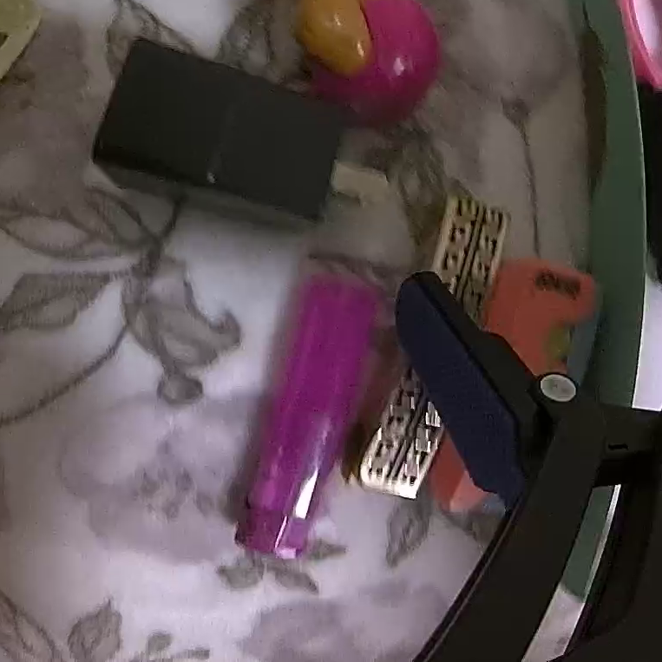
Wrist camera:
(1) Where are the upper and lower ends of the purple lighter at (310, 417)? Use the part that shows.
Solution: (347, 275) and (264, 554)
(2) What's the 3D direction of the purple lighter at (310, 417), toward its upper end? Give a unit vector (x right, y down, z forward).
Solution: x=0.22, y=-0.97, z=-0.04
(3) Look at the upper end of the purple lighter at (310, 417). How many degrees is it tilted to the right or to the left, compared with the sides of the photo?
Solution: 17 degrees right
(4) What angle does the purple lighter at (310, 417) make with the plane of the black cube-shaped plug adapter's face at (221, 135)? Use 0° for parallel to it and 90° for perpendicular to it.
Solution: 2 degrees
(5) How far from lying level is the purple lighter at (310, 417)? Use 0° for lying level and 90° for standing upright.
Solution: 1 degree
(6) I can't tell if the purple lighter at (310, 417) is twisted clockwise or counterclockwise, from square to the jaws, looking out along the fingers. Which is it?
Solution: CW
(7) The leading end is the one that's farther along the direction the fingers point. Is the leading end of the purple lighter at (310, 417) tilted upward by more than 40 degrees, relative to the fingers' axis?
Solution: yes
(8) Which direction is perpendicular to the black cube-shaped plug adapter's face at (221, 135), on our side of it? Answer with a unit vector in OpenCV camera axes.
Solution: x=0.29, y=0.14, z=-0.95
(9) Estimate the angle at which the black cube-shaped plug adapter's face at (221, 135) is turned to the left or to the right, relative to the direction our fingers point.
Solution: 1 degree right
